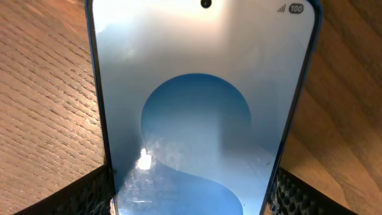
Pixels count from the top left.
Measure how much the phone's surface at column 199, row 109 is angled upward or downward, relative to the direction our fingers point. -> 3 deg up
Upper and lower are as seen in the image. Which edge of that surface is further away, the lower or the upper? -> lower
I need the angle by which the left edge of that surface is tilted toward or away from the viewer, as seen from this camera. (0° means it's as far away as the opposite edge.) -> 2 deg toward
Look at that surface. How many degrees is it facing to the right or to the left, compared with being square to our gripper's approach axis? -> 0 deg
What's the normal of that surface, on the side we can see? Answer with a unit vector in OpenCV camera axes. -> (0.00, 0.38, -0.92)
